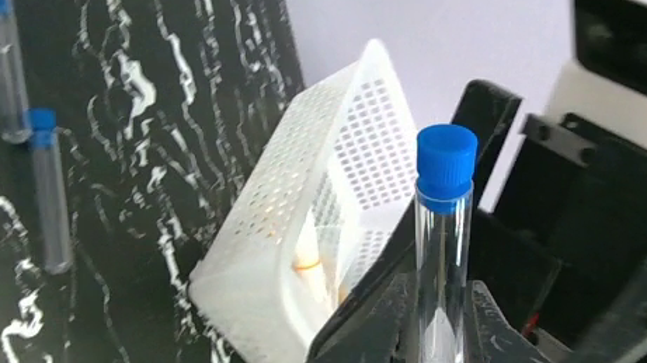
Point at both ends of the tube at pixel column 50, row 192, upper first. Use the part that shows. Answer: column 41, row 109 and column 60, row 273
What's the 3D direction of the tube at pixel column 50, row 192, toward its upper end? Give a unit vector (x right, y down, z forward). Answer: [-0.07, -1.00, 0.02]
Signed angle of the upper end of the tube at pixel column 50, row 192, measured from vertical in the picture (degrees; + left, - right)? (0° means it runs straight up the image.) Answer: 7
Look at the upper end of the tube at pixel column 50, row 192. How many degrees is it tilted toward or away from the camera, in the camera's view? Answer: 1° away from the camera.
